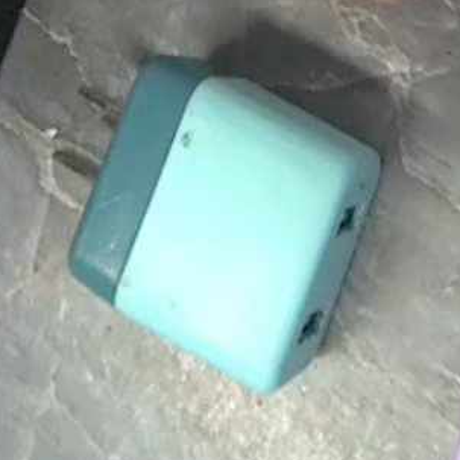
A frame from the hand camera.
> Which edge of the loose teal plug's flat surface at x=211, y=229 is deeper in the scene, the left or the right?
The left edge.
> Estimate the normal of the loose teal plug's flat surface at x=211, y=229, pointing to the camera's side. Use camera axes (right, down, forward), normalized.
(-0.38, 0.09, -0.92)
